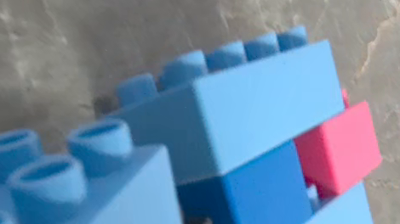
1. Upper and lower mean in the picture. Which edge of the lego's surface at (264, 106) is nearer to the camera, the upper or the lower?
The lower edge.
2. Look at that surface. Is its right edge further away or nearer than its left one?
Further away.
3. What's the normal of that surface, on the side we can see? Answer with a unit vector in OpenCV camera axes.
x=0.74, y=-0.24, z=-0.63
